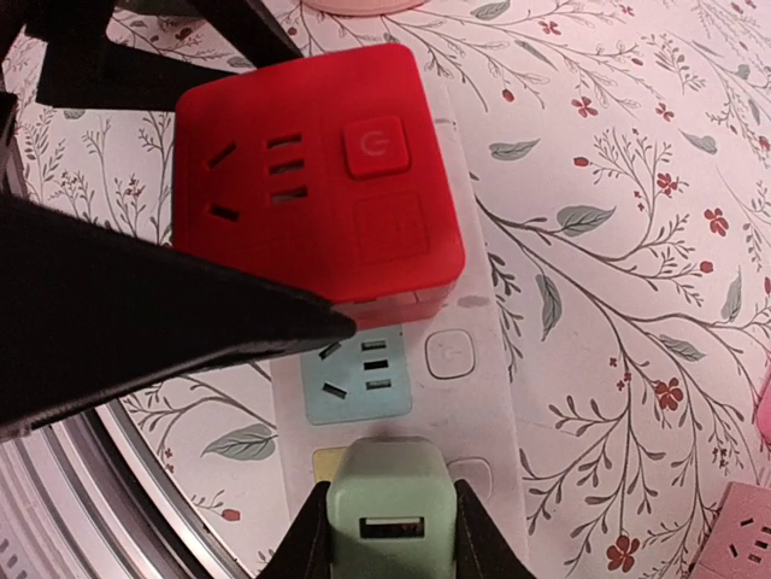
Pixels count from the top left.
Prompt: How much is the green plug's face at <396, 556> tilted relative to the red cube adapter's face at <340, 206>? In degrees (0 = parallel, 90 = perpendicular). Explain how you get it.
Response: Normal (right, down, forward): (-0.01, -0.18, -0.98)
Other normal: (-0.03, -0.17, -0.98)
Result: 1 degree

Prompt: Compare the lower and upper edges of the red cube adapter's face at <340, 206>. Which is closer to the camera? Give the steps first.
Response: Normal (right, down, forward): (-0.03, -0.17, -0.98)
Result: The lower edge

